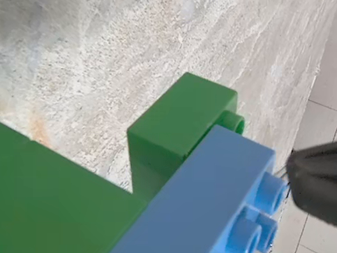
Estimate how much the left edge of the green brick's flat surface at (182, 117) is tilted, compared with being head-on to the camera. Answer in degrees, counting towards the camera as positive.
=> -1
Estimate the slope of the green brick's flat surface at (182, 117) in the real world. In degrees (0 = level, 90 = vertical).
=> 88°.
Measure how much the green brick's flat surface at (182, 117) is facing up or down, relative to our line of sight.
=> 43° up.
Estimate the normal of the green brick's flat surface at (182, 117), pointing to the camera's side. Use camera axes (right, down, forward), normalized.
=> [-0.03, -0.67, -0.74]
